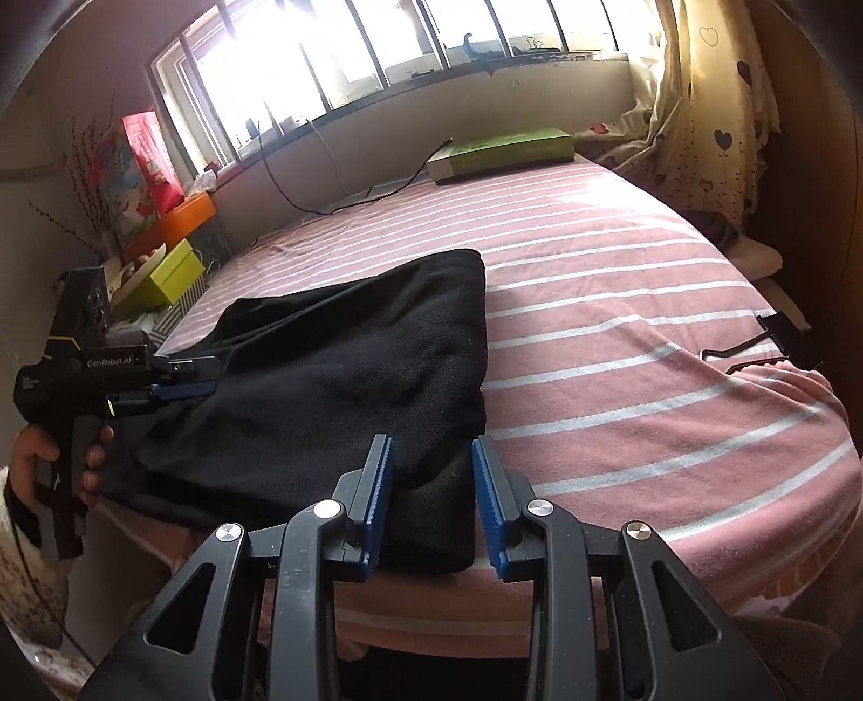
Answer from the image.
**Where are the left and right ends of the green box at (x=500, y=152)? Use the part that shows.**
(x=428, y=170) and (x=573, y=141)

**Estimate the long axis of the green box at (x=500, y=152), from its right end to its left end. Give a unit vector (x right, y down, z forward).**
x=-0.94, y=0.15, z=0.30

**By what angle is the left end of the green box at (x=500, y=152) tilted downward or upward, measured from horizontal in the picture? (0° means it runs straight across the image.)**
11° down.

